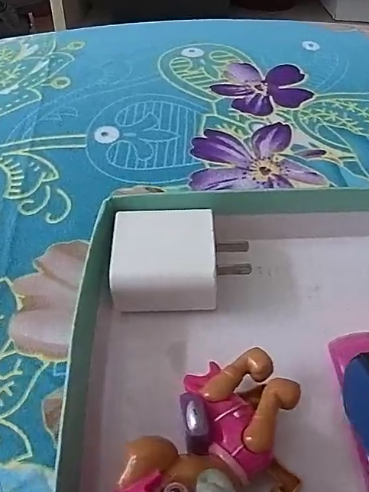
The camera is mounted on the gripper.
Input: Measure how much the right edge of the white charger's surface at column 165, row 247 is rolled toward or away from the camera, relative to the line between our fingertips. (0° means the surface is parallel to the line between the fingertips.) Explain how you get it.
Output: Normal (right, down, forward): (-0.02, -0.61, -0.79)
Line between the fingertips: (1.00, 0.00, 0.05)
Result: 3 deg toward.
